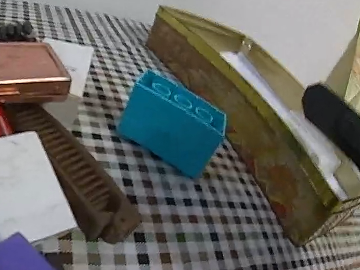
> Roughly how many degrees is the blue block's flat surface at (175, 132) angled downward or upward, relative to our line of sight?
27 degrees down
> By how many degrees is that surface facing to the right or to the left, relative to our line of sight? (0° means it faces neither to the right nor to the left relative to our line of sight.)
11 degrees left
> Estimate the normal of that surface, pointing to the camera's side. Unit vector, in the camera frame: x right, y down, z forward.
(-0.15, 0.46, -0.88)
